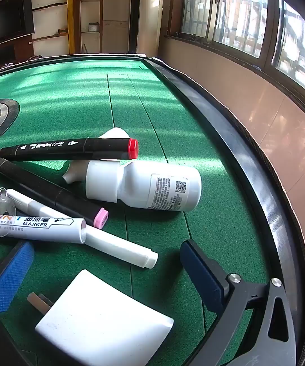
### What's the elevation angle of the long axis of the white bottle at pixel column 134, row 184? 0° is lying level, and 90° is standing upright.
4 degrees.

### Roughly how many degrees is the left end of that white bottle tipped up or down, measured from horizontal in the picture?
Up by 5 degrees.

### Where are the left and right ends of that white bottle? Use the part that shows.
column 66, row 178 and column 201, row 190

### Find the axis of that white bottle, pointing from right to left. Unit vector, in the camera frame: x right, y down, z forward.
x=-0.99, y=-0.09, z=-0.11

